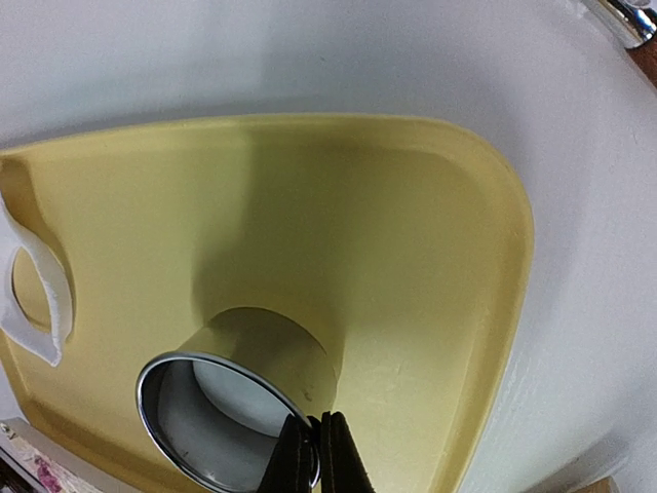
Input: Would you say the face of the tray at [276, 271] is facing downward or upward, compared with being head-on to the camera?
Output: down
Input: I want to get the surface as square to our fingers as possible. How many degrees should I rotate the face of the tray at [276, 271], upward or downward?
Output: turn it down by 11°
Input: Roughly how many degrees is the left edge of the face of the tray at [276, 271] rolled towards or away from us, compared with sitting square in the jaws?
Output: away by 13°
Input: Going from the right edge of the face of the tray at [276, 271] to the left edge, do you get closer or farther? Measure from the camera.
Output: farther
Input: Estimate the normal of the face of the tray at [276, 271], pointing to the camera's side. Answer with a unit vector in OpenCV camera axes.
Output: x=-0.20, y=0.25, z=-0.95
